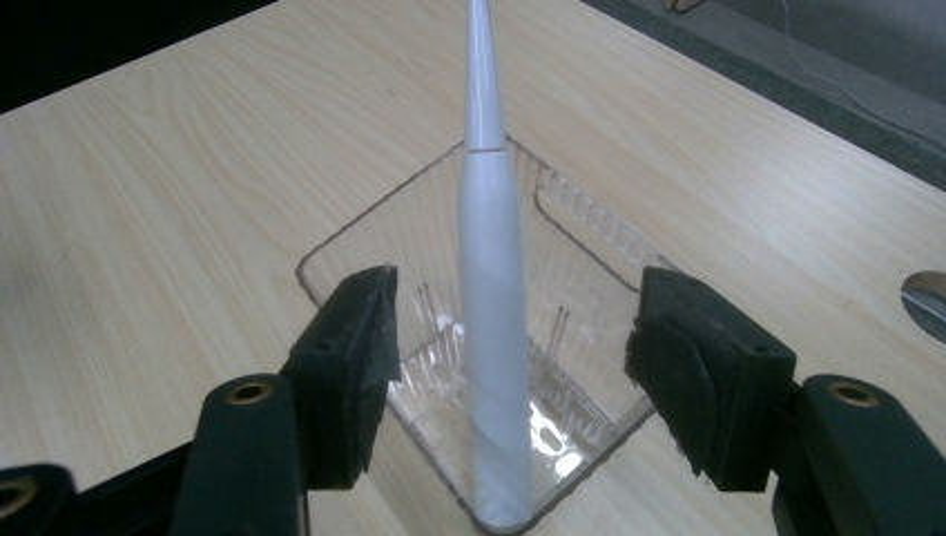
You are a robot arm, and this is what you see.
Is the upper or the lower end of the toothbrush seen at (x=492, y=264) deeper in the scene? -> Lower
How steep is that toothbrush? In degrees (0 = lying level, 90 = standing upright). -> 39°
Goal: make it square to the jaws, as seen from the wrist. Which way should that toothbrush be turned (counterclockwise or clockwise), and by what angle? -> Turn it CW by 3°
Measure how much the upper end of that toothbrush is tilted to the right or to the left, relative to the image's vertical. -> Left by 3°
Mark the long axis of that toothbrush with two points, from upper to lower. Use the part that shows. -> (x=479, y=0) and (x=504, y=528)
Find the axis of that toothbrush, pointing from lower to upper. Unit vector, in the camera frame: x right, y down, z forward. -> (-0.05, -0.99, -0.11)
